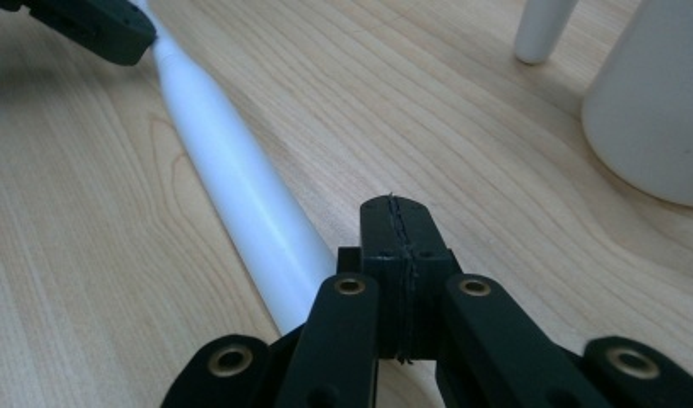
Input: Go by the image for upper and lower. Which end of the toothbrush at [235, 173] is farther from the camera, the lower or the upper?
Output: upper
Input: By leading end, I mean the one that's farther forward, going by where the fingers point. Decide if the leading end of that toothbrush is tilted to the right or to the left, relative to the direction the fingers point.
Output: left
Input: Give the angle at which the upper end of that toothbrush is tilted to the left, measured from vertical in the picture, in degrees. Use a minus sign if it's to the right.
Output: 30
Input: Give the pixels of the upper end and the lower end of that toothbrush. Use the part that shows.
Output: [138, 0] and [316, 314]
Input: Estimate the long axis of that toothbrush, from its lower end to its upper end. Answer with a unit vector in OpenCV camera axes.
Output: [-0.52, -0.73, 0.43]
